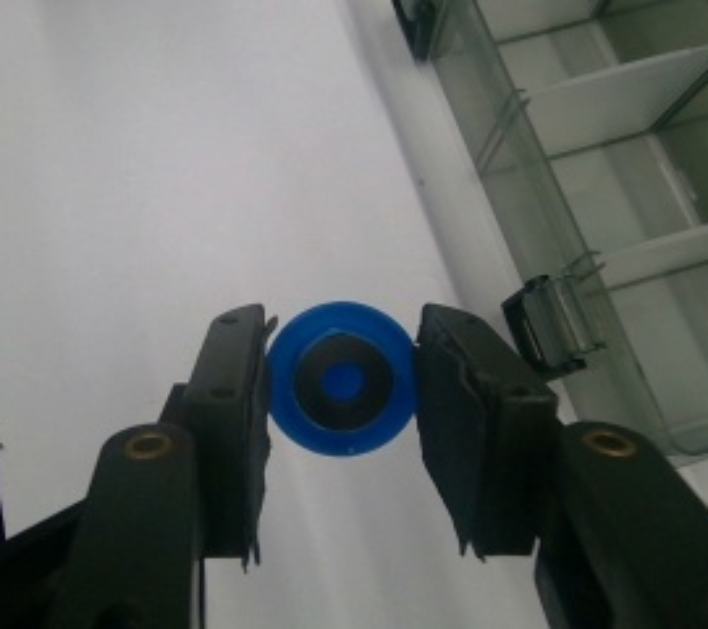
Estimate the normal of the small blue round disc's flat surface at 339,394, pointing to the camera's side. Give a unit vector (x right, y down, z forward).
x=0.11, y=0.06, z=-0.99

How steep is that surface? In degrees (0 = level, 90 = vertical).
19 degrees

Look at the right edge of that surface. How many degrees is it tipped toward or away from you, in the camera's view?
Away from me by 5 degrees

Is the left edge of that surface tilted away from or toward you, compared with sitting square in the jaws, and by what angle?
0 degrees

